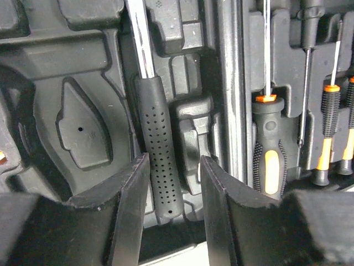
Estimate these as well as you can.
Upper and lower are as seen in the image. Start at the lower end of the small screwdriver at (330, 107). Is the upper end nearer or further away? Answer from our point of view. nearer
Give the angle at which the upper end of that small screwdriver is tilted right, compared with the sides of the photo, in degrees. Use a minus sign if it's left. 6
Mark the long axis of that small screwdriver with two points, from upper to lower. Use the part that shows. (340, 20) and (322, 186)
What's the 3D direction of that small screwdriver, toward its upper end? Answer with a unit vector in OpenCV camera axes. x=-0.13, y=-0.94, z=-0.32
